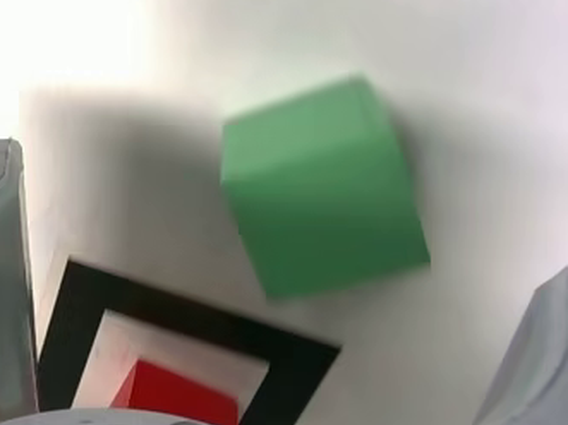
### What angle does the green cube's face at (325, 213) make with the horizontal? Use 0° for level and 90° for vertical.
1 deg

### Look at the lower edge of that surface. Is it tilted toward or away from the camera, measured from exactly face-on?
Away from the camera

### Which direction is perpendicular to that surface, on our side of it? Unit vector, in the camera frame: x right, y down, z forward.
(0.07, 0.49, -0.87)

